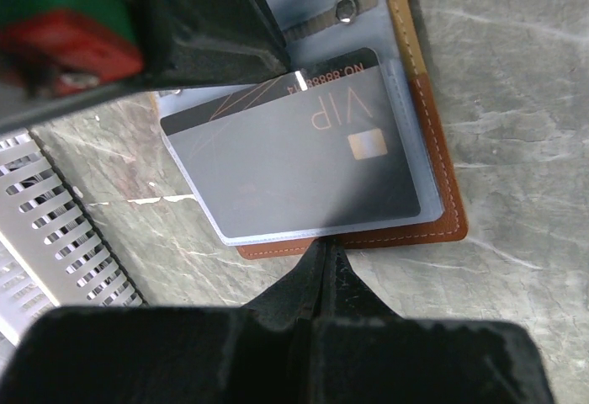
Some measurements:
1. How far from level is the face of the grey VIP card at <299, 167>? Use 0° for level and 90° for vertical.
3 degrees
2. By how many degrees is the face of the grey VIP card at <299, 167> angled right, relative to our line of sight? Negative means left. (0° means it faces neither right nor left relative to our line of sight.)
-26
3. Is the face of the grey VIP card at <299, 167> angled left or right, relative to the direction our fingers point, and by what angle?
17 degrees left
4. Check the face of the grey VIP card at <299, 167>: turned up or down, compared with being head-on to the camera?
down
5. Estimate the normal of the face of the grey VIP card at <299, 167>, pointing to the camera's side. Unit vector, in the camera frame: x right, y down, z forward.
x=-0.40, y=0.51, z=-0.76
